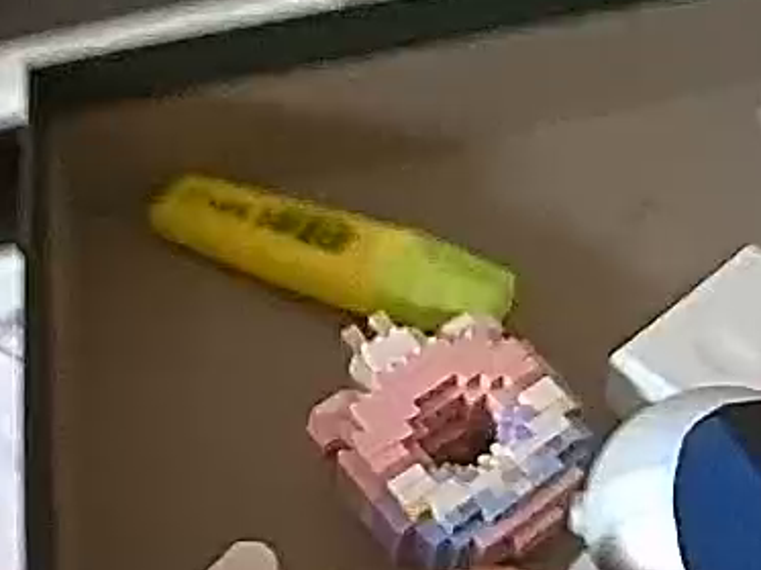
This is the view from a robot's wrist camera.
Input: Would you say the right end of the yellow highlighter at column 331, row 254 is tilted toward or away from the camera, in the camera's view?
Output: toward the camera
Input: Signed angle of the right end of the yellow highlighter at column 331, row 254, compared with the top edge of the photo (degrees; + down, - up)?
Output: 16
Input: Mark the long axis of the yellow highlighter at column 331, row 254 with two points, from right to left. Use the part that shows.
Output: column 510, row 306 and column 151, row 200
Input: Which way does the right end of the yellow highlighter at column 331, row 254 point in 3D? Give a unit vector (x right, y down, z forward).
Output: [0.86, 0.26, -0.43]
